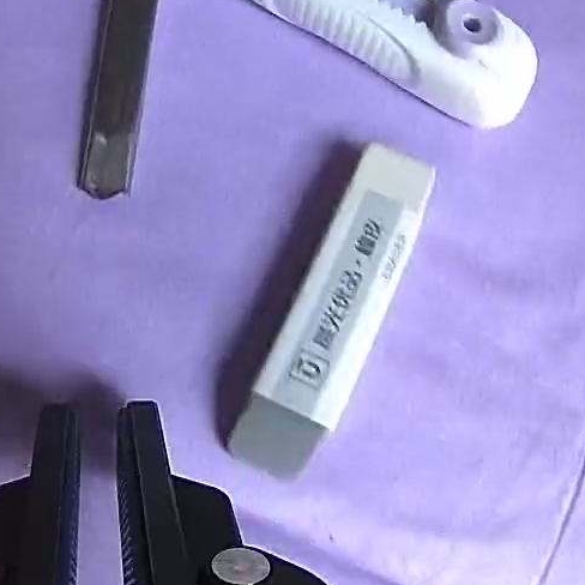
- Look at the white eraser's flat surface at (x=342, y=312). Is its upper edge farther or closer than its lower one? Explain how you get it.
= Normal (right, down, forward): x=0.14, y=-0.28, z=-0.95
Result: Farther
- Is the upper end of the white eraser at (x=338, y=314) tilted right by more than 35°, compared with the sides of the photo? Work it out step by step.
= Ends: upper (x=405, y=153); lower (x=262, y=471)
Result: No
